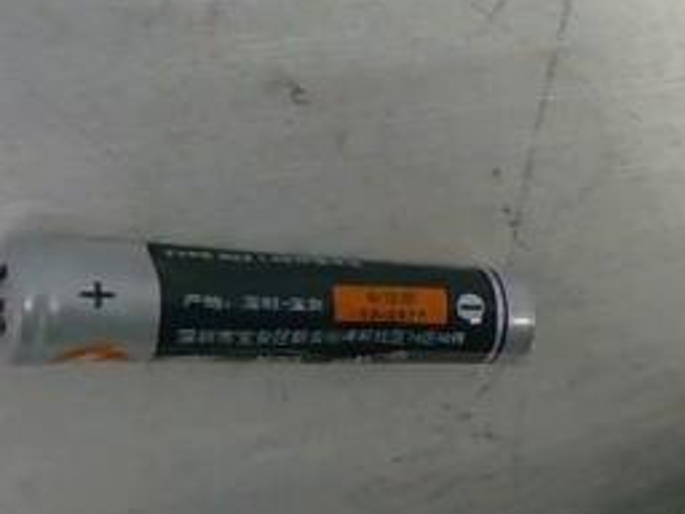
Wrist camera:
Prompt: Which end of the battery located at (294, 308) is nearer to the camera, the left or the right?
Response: the left end

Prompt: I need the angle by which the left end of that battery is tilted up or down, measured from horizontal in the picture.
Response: up by 3 deg

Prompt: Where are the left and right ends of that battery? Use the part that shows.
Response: (1, 294) and (534, 320)

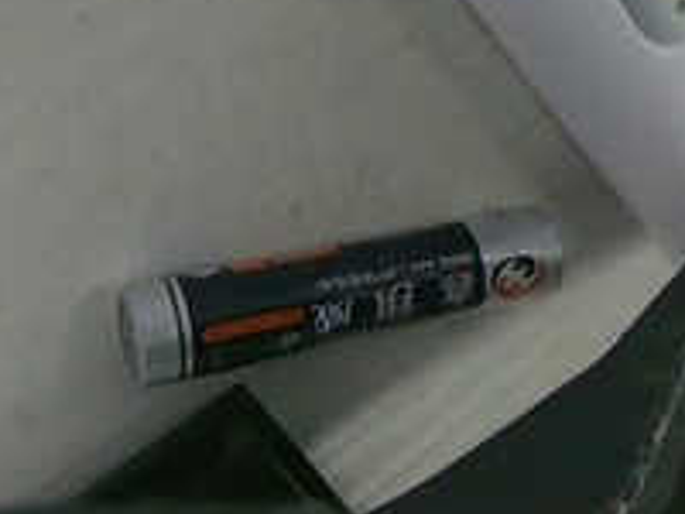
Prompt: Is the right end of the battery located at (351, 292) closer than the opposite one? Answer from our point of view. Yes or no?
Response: no

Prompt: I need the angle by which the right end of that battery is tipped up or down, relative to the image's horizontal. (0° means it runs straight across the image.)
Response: up by 12 deg

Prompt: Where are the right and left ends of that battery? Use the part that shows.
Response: (562, 246) and (119, 342)

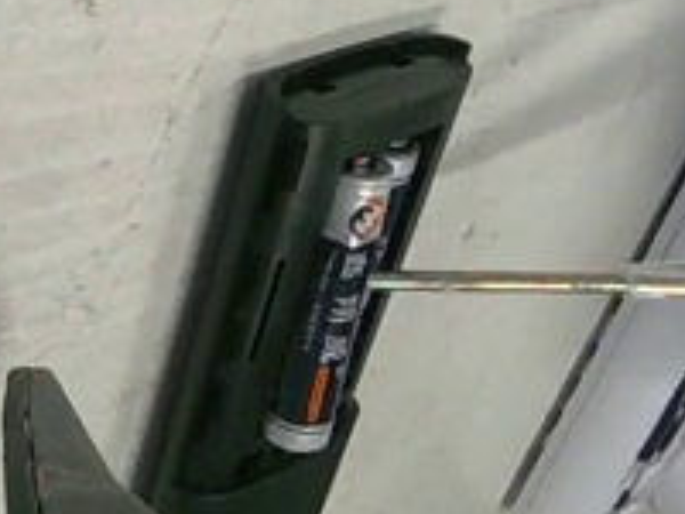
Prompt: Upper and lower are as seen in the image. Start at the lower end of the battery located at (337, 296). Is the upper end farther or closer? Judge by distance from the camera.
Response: closer

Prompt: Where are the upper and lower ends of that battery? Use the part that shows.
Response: (384, 138) and (289, 453)

